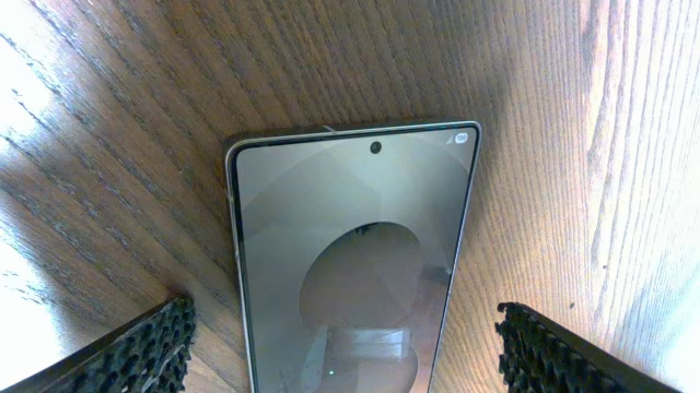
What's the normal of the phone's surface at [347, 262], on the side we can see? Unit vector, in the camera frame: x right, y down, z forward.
(0.44, 0.41, -0.80)
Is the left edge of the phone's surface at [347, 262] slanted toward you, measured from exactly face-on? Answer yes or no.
Yes
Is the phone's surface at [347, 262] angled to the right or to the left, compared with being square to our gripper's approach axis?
Right
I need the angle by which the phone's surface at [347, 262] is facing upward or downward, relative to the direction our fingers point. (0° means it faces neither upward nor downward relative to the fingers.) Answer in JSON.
{"direction": "down", "degrees": 1}
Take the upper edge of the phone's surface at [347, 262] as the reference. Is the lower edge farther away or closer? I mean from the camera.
Farther away
